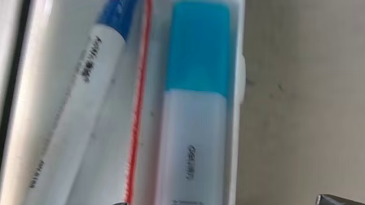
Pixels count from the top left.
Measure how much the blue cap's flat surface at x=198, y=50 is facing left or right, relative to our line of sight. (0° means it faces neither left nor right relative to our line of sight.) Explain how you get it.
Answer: Normal (right, down, forward): [-0.05, -0.44, -0.90]
Result: 0 deg
